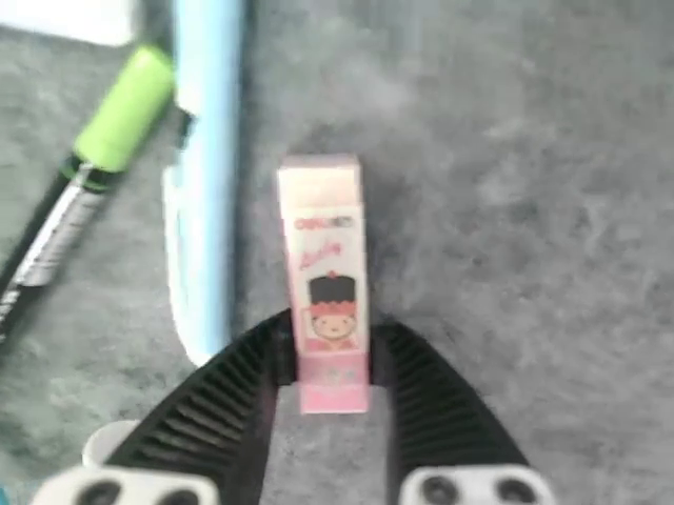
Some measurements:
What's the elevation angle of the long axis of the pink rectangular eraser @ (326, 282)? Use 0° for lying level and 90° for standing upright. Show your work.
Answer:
Ends: upper (317, 155); lower (335, 414)
Axis, lower to upper (right, down, forward): [-0.05, -0.88, -0.48]
Up: [-0.07, 0.40, -0.91]
Result: 5°
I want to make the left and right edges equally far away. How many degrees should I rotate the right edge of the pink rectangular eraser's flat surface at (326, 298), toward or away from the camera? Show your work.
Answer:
Normal (right, down, forward): [-0.08, 0.48, -0.87]
Result: turn it 7° away from the camera
